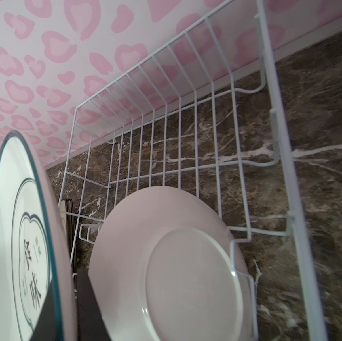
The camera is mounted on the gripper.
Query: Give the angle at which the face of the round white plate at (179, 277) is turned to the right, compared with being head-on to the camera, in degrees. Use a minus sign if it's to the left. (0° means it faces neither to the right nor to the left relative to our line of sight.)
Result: 43
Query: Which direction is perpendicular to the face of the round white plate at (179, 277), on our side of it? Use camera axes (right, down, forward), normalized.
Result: (0.66, -0.25, -0.71)
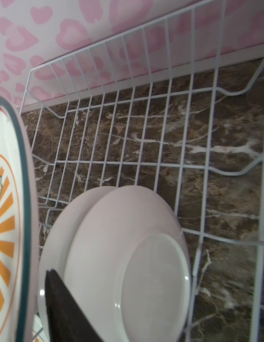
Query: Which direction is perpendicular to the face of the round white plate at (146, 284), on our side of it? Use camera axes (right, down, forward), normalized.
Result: (0.83, -0.05, -0.55)
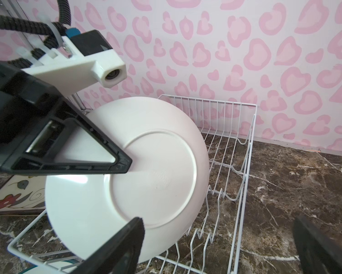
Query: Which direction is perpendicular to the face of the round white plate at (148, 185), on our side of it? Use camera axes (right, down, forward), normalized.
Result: (0.45, -0.15, -0.88)
